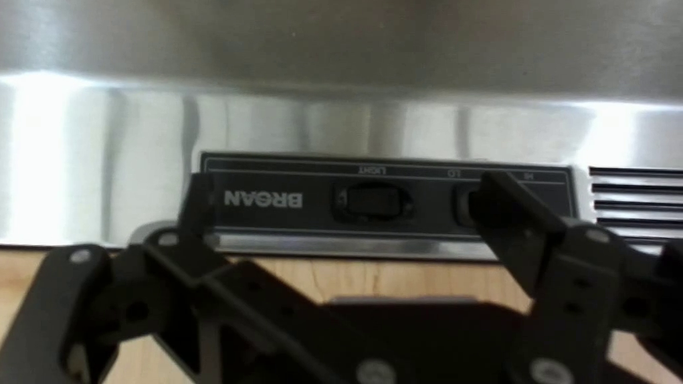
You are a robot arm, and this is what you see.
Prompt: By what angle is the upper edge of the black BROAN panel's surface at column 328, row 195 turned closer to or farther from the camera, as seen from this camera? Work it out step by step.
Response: Normal (right, down, forward): (0.21, -0.12, -0.97)
Result: 7° farther from the camera

